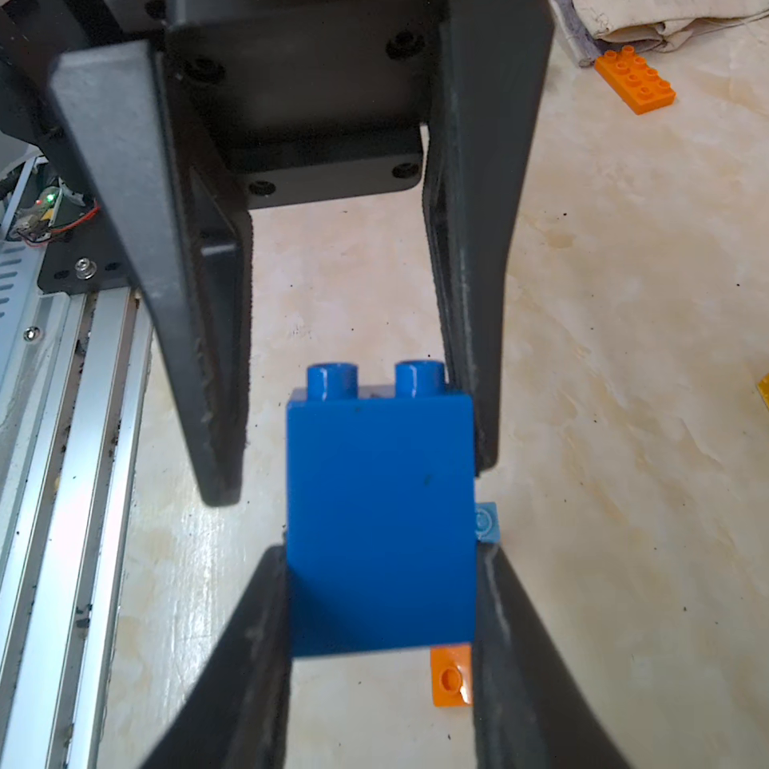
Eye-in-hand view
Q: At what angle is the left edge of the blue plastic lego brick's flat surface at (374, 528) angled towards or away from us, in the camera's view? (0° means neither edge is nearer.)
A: Towards by 3 degrees
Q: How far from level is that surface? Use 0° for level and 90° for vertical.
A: 30 degrees
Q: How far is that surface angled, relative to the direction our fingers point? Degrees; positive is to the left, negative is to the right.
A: -4
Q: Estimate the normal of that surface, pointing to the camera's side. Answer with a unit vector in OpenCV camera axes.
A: (0.06, 0.07, -1.00)
